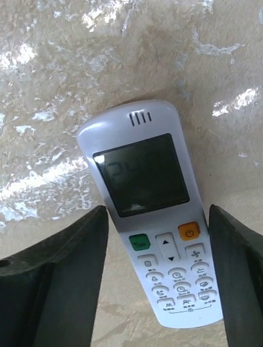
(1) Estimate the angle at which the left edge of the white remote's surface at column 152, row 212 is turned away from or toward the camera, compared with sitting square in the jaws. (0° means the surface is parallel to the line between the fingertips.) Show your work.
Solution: Normal (right, down, forward): [-0.10, 0.45, -0.89]
Line between the fingertips: [0.99, 0.00, -0.11]
Result: 0 degrees
